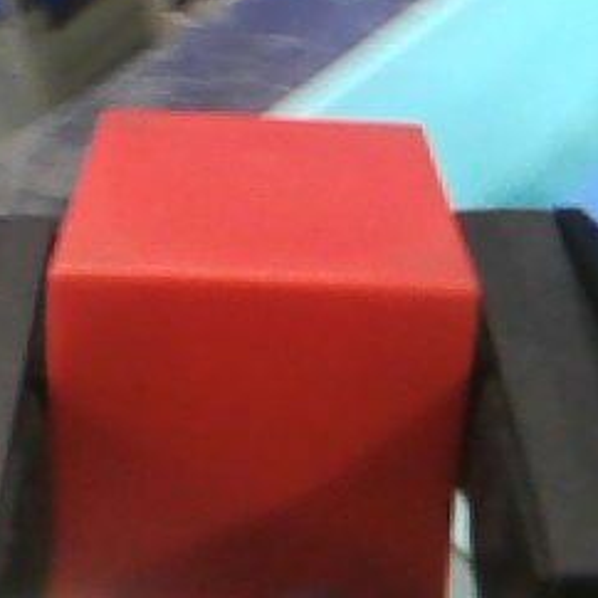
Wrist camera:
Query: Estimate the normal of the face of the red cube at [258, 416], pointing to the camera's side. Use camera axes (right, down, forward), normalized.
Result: (0.07, 0.58, -0.81)
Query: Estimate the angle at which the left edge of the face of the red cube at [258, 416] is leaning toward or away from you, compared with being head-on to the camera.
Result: 3° toward
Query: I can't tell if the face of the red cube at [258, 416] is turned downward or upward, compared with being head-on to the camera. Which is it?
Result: down
